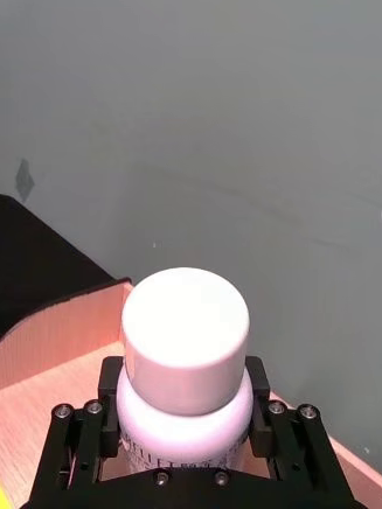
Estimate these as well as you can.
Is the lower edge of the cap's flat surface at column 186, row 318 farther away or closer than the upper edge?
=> Closer.
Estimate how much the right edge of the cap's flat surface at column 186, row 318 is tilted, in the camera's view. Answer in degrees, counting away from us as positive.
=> 1
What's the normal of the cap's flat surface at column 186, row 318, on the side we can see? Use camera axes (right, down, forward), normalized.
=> (0.01, -0.73, -0.68)
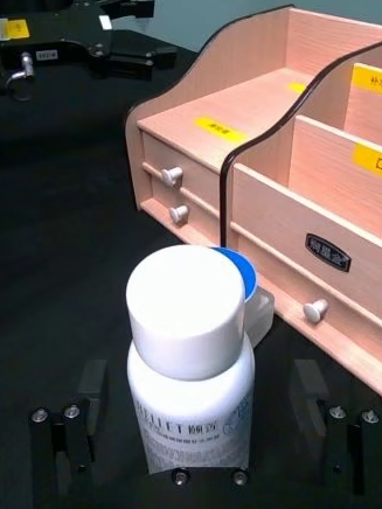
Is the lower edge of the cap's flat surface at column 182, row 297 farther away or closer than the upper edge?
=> Closer.
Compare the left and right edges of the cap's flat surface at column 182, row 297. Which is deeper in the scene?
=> The left edge.
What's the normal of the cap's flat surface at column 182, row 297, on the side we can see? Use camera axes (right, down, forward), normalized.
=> (-0.11, -0.62, -0.78)
